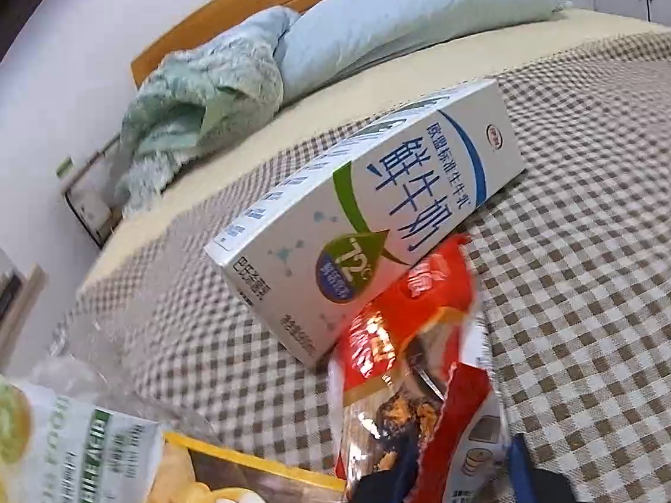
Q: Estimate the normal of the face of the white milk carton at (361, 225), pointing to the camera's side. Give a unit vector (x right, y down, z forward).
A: (0.38, 0.05, -0.92)
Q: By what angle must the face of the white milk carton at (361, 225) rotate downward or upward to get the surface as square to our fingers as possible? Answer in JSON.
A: {"turn": "up", "degrees": 7}
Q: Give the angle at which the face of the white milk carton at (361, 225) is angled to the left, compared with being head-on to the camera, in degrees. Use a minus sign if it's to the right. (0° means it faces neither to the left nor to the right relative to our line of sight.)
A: -26
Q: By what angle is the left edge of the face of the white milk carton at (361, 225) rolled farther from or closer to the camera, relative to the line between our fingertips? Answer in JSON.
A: {"direction": "closer", "degrees": 42}
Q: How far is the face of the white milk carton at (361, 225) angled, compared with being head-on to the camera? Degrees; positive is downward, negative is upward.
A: 0
